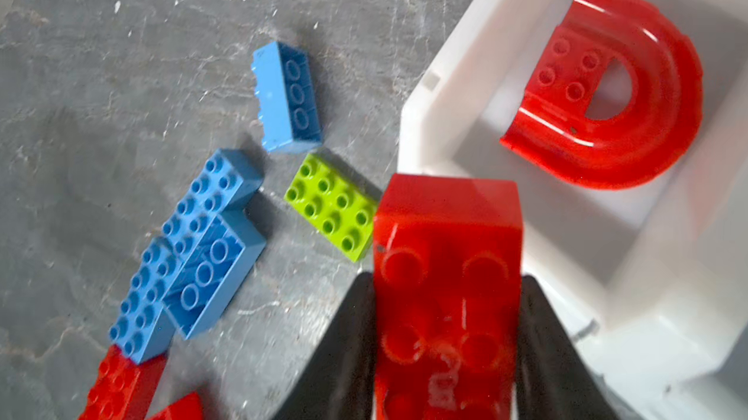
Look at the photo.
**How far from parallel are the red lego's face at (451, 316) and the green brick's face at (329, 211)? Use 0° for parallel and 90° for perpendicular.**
24°

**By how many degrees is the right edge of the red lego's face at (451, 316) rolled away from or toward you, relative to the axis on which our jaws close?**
toward by 3°

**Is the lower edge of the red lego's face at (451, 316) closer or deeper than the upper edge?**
deeper

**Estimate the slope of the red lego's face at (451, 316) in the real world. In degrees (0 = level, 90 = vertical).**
24°

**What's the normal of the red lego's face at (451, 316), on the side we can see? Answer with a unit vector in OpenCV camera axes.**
[-0.21, 0.41, -0.89]

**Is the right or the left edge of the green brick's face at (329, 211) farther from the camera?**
left

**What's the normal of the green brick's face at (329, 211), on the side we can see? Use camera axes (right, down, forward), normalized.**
[-0.46, 0.08, -0.89]

